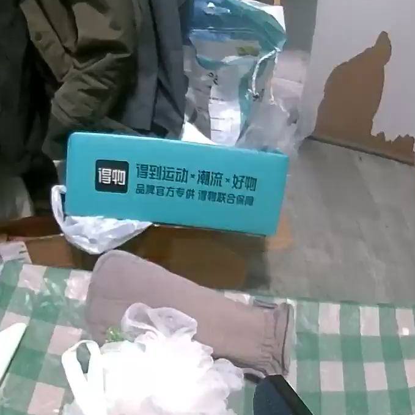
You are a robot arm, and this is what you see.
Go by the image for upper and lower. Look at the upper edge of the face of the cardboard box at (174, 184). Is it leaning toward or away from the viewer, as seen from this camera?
toward
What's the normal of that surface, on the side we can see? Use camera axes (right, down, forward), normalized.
[0.10, 0.32, -0.94]
